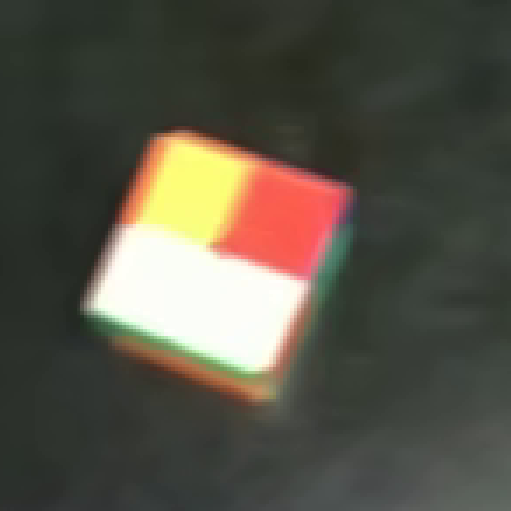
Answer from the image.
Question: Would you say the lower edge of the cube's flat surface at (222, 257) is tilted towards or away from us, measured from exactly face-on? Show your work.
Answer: Normal (right, down, forward): (-0.03, -0.27, -0.96)
Result: Towards

